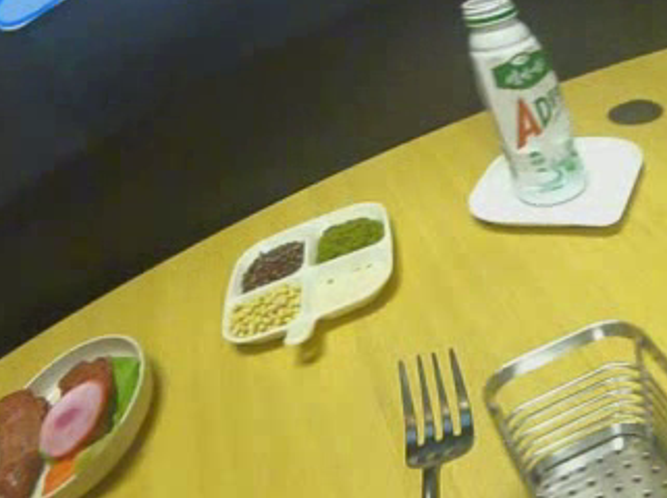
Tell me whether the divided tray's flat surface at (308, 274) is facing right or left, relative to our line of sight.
Left
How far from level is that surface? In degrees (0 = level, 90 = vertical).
2 deg
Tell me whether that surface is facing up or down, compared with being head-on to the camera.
Up
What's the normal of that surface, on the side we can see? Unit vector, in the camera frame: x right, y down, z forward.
(-0.42, -0.77, -0.47)
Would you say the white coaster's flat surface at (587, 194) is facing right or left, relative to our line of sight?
Left
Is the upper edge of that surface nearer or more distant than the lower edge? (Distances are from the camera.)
More distant
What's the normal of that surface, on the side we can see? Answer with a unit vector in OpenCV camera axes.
(-0.45, -0.74, -0.50)
